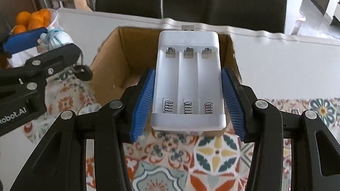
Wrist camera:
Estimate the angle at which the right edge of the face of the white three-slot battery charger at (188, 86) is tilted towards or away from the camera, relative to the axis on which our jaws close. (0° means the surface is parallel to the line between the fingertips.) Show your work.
Normal (right, down, forward): [-0.06, -0.34, -0.94]
Line between the fingertips: [0.99, 0.02, -0.10]
Result: Away by 1°
